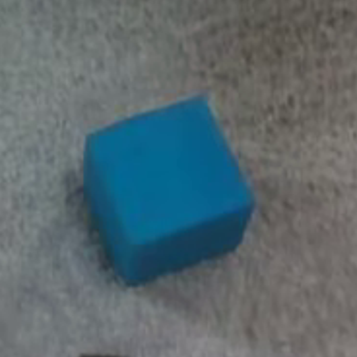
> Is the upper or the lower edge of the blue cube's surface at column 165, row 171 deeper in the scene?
Upper
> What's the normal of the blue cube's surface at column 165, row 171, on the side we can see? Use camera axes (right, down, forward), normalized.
[-0.06, -0.31, -0.95]
